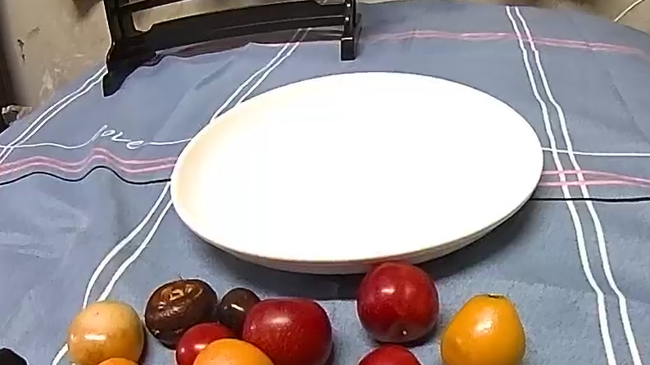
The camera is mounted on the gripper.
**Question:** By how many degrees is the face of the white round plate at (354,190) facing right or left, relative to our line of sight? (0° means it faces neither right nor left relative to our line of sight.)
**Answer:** 8° left.

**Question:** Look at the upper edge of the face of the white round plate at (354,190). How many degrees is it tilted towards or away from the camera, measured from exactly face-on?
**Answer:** 55° away.

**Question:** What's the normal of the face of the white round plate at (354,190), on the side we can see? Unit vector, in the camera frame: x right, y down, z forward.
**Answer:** x=-0.12, y=-0.82, z=-0.56

